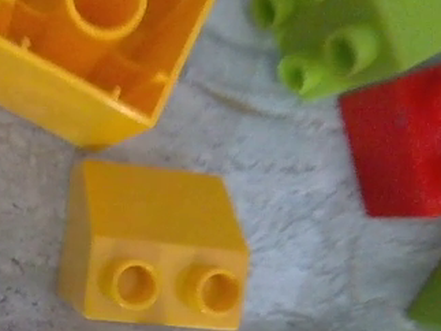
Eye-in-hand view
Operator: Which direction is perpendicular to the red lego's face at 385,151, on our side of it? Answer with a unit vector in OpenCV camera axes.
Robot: [-0.84, 0.28, -0.46]
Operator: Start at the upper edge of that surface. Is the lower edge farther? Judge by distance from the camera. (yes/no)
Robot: Yes.
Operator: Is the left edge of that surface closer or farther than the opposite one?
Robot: Farther.
